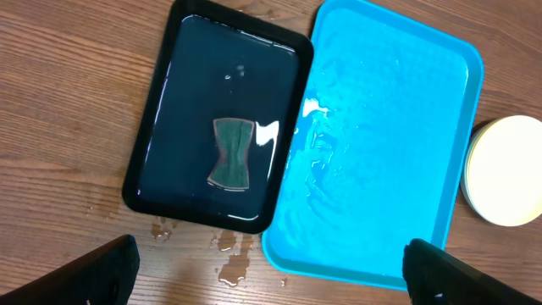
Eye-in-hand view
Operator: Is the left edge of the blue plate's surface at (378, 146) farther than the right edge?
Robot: No
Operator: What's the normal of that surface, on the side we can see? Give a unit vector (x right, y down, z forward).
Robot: [0.21, 0.02, -0.98]
